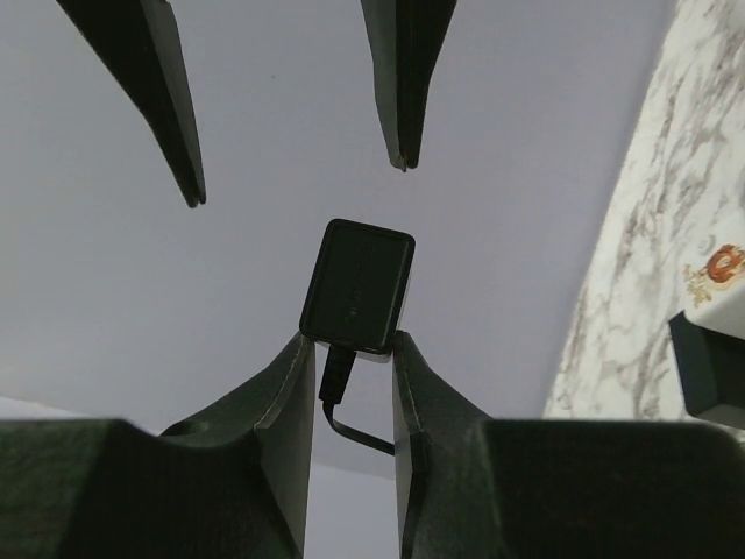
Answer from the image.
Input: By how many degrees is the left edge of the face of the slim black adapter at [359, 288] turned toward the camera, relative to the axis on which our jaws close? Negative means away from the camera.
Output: 0
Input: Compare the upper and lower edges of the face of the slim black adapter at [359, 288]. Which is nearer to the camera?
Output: the lower edge
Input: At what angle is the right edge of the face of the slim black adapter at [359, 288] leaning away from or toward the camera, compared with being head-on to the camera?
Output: 2° toward the camera
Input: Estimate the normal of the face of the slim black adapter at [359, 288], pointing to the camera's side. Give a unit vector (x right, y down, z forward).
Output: (0.00, -0.29, -0.96)
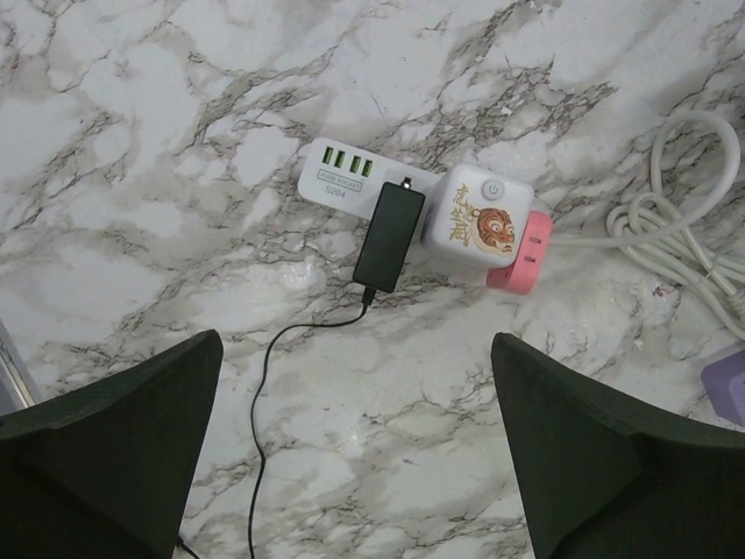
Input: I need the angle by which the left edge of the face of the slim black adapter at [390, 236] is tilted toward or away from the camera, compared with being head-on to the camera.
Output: 1° away from the camera
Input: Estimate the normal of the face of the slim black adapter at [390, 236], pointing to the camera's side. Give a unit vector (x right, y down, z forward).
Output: (-0.06, 0.07, -1.00)
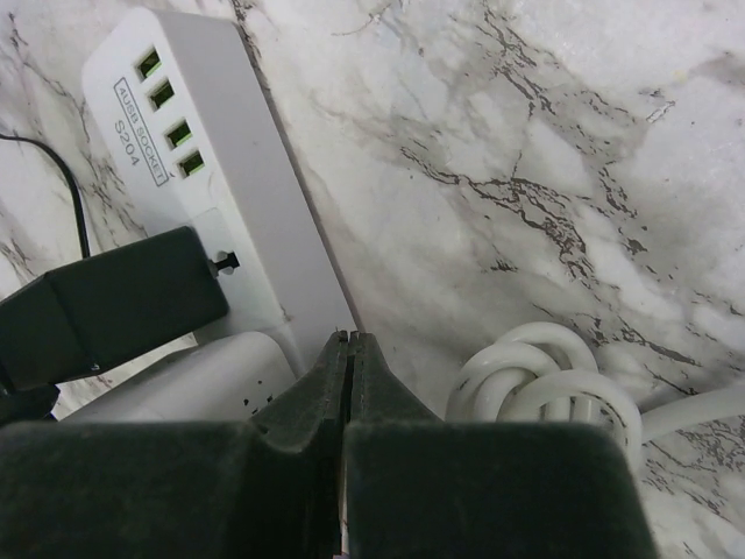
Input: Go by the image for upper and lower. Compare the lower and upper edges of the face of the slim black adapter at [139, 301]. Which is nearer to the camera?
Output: the lower edge
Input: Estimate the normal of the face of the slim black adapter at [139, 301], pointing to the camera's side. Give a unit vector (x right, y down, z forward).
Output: (0.74, -0.22, -0.64)
